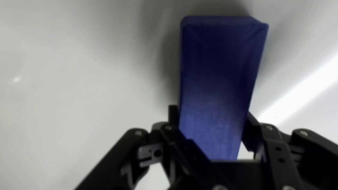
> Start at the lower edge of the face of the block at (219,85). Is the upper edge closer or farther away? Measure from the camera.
closer
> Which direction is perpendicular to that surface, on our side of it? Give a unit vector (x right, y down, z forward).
(-0.05, 0.40, -0.91)
